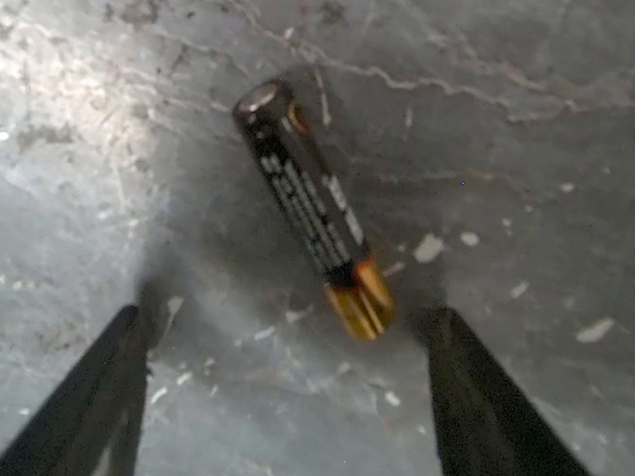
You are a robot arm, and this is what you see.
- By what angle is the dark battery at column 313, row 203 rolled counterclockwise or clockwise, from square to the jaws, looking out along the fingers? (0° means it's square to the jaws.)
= CCW by 27 degrees
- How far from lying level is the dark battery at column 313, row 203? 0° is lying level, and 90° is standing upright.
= 2 degrees
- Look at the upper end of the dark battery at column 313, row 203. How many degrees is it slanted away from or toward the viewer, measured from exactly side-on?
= toward by 29 degrees
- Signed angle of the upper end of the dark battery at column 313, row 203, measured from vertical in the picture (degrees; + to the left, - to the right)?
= 27
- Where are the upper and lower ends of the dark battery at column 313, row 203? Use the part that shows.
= column 254, row 88 and column 380, row 335
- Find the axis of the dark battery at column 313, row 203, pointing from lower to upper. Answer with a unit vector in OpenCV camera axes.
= x=-0.43, y=-0.74, z=-0.51
